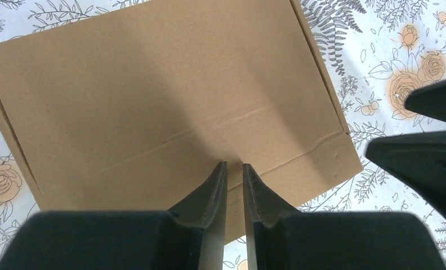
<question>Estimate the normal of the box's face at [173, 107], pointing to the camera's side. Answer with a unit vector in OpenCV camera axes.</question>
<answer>x=0.10, y=-0.08, z=-0.99</answer>
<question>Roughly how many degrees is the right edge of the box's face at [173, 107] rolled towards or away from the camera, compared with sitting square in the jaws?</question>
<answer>away by 10 deg</answer>
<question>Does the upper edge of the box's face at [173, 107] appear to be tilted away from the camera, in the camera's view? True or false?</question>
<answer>true</answer>
